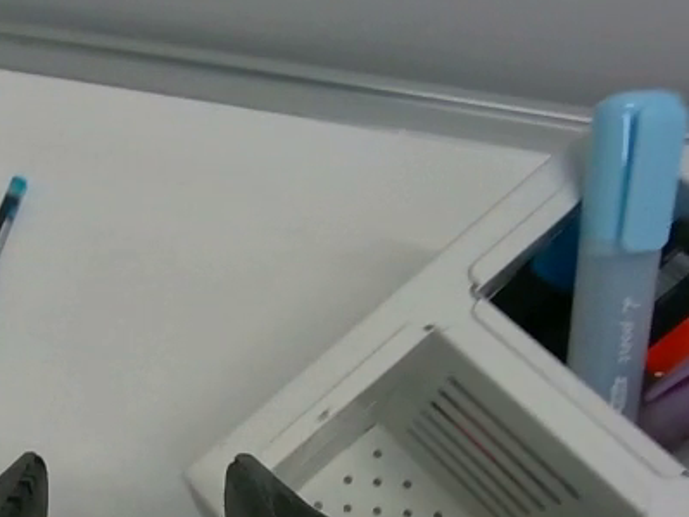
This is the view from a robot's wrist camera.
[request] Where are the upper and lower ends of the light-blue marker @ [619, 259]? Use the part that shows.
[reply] [632, 92] and [607, 417]
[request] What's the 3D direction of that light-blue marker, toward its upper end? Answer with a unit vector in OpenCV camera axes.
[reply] (-0.06, -0.98, -0.18)
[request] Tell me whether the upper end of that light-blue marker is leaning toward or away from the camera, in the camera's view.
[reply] Toward the camera
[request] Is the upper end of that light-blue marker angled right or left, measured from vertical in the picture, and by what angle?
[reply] Right by 4 degrees
